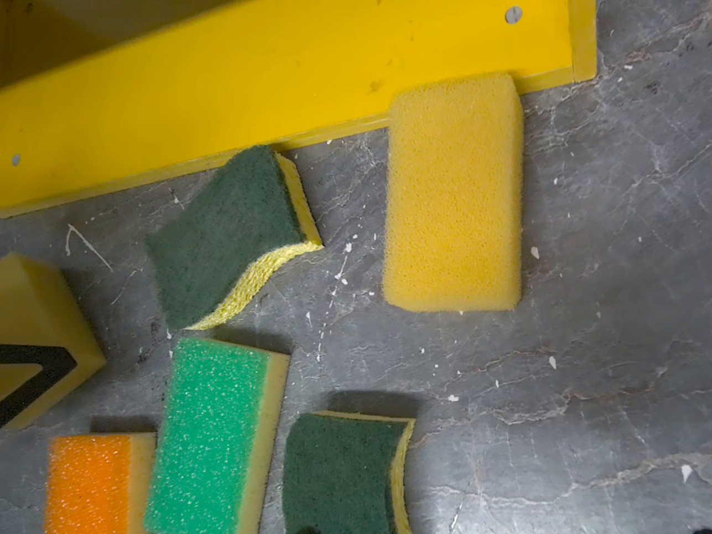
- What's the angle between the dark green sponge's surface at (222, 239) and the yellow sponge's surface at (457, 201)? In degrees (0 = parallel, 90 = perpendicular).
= 2 degrees
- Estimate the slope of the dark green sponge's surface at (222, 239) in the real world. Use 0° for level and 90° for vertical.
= 1 degree
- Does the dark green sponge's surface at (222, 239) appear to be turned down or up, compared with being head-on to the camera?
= up
